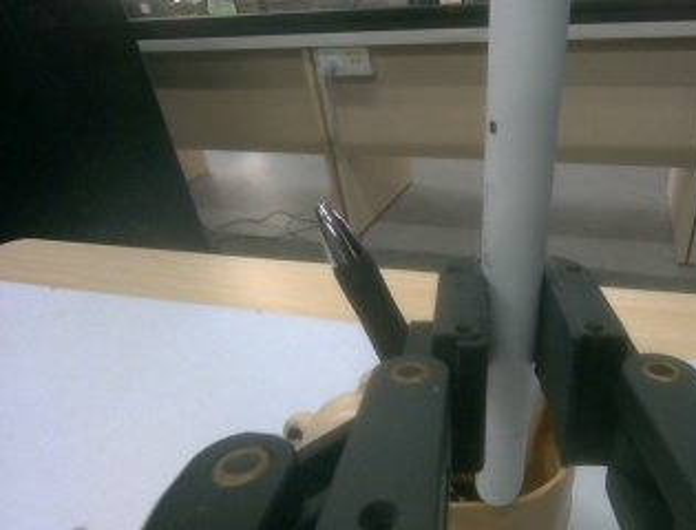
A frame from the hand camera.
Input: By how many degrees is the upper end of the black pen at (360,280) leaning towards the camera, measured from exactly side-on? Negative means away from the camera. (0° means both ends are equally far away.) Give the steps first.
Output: Ends: upper (320,204); lower (400,353)
Axis, lower to upper (right, down, forward): x=-0.46, y=-0.87, z=-0.16
Result: 12
